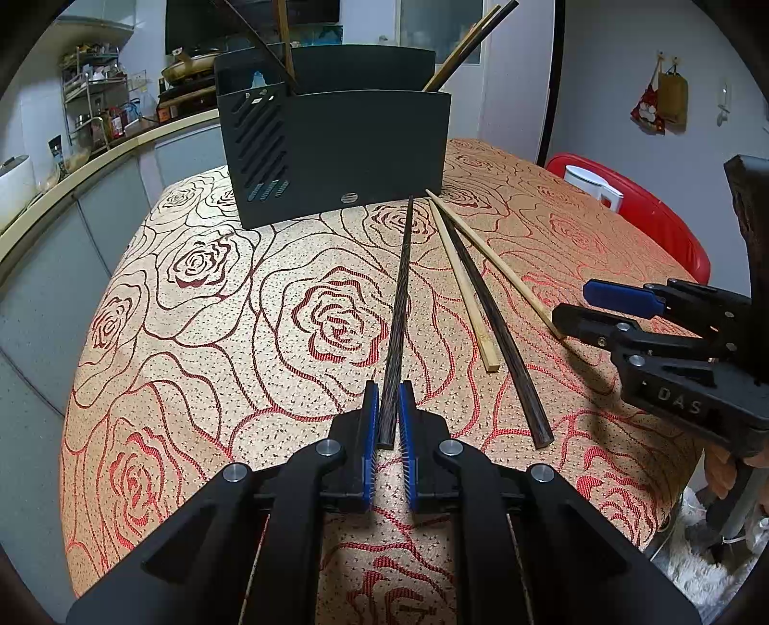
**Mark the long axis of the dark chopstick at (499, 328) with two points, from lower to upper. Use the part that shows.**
(546, 447) and (441, 213)

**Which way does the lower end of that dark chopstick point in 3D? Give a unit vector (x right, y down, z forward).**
(0.10, 0.70, -0.70)

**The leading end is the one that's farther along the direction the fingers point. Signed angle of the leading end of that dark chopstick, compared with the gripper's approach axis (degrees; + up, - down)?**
31

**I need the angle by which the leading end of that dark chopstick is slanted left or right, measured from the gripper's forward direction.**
Left by 6°

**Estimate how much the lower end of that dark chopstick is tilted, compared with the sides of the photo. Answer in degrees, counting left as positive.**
-24

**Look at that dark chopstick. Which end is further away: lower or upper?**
Upper

